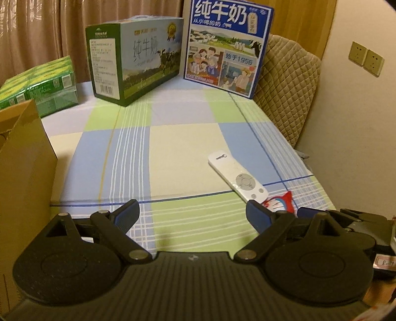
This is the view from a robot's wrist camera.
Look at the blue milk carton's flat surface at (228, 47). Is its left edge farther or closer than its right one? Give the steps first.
Normal (right, down, forward): [-0.42, 0.62, -0.66]
Result: farther
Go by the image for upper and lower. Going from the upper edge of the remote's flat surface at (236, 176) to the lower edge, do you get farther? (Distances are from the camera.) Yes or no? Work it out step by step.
Normal (right, down, forward): [0.06, -0.67, -0.74]
Result: no
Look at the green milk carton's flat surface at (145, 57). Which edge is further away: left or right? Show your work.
Normal (right, down, forward): [0.90, 0.38, -0.21]
Result: right
